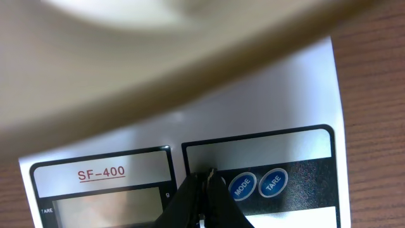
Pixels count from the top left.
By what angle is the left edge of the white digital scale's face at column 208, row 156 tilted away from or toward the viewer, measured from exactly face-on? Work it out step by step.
Normal (right, down, forward): [-0.04, 0.10, -0.99]
Result: away by 1°
